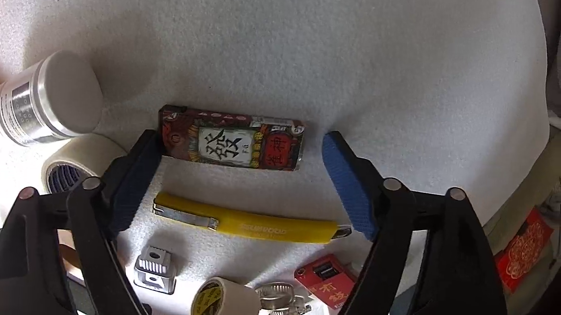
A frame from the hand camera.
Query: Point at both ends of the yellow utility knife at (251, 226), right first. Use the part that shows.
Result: (351, 232) and (153, 202)
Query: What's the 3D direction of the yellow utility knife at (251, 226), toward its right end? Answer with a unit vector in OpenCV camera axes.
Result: (0.93, 0.20, 0.32)
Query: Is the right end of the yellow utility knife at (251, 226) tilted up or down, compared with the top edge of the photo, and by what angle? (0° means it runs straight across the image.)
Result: 9 degrees down.
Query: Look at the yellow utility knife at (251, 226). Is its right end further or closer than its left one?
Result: Further.
